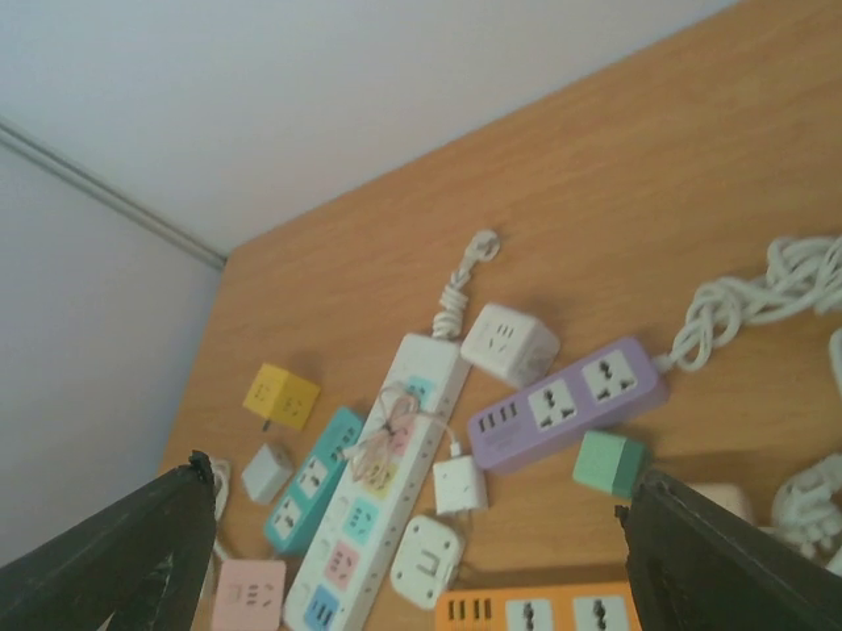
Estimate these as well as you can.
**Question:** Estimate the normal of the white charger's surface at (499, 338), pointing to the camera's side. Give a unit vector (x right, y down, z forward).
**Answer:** x=-0.61, y=-0.43, z=-0.67

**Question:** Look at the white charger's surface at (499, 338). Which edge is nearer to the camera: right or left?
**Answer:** right

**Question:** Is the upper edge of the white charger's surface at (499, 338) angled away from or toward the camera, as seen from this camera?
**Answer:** away

